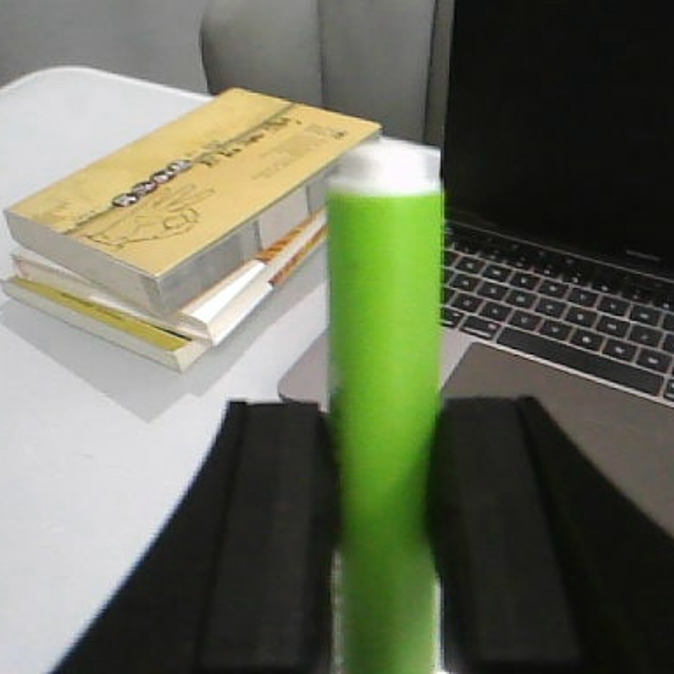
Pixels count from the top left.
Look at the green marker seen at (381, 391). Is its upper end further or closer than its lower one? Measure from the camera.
Closer.
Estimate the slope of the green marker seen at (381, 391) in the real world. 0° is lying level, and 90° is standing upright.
68 degrees.
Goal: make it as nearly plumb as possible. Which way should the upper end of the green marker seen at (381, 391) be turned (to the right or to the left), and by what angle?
Turn it to the left by 3 degrees.
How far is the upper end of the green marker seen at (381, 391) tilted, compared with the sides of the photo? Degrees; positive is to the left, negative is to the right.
1
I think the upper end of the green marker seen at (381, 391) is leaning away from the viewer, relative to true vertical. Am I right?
Yes.
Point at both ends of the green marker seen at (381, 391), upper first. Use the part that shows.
(375, 141) and (387, 673)
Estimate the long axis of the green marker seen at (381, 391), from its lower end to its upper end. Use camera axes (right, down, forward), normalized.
x=-0.04, y=-0.94, z=-0.35
